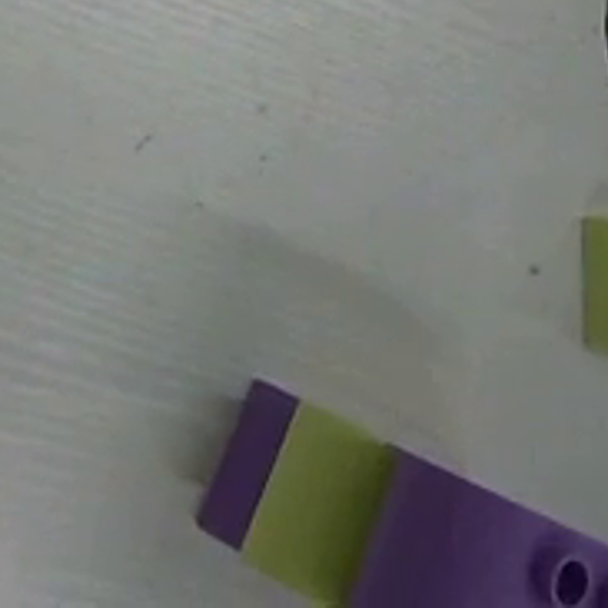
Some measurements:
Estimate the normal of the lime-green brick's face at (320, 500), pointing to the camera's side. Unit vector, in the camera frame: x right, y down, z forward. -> [-0.61, -0.28, -0.74]
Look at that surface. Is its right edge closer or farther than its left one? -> closer
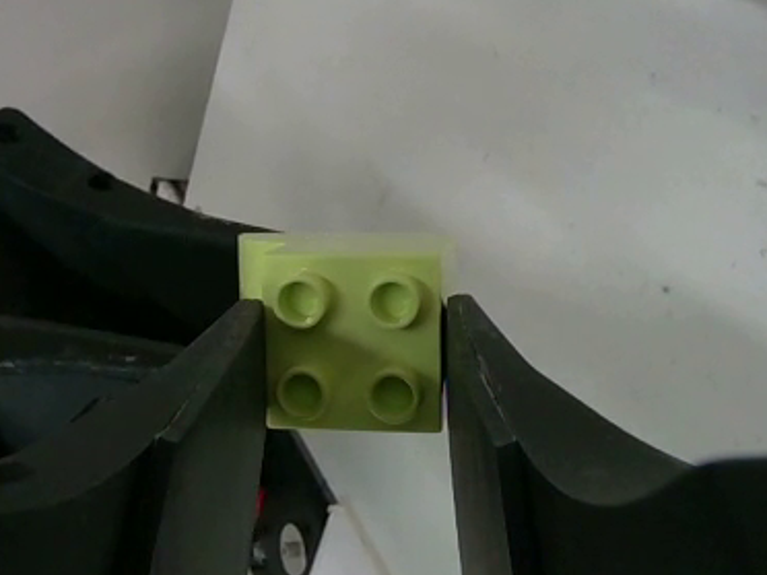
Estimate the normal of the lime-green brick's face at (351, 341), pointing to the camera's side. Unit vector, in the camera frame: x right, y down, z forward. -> [-0.08, 0.15, -0.99]
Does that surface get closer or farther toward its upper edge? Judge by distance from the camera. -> closer
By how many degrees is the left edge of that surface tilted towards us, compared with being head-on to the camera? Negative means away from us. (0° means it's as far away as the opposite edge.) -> -7
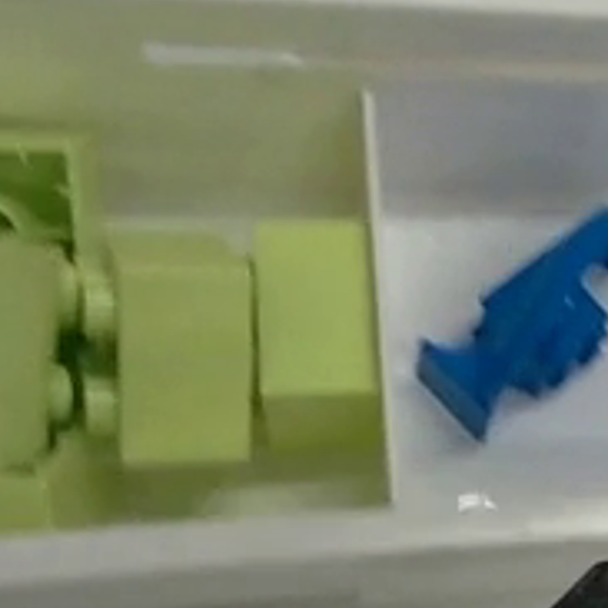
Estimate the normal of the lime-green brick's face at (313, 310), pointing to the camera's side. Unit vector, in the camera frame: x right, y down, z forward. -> [-0.06, -0.42, -0.90]
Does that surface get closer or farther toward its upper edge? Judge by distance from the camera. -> farther
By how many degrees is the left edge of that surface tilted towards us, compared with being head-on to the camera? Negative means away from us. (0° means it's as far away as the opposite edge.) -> -4
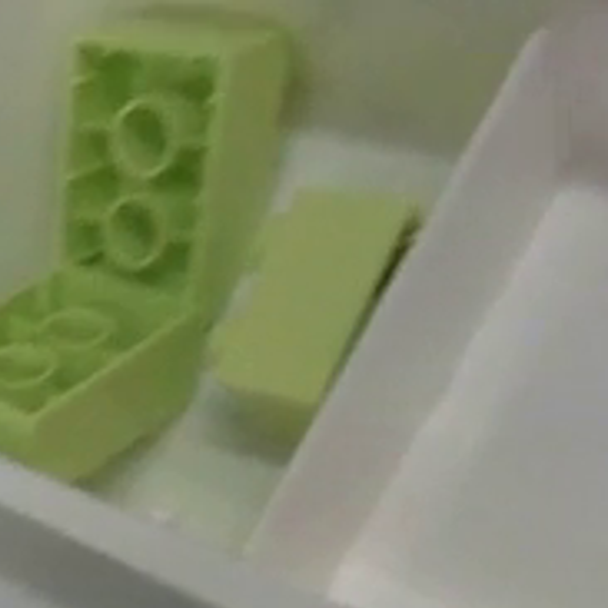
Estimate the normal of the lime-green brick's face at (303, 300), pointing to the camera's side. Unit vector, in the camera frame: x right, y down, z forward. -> [-0.29, -0.35, -0.89]
